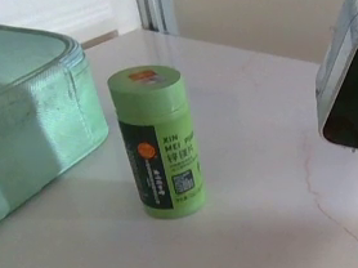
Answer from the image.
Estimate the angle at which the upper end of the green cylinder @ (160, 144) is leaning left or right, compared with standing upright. 0 deg
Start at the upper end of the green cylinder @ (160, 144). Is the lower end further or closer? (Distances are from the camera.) Further
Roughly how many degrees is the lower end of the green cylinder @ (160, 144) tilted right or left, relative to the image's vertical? 13 deg right
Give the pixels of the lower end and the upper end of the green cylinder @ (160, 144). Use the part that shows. (178, 217) and (142, 66)
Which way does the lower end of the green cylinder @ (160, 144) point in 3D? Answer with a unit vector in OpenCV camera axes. (0.15, 0.89, 0.42)
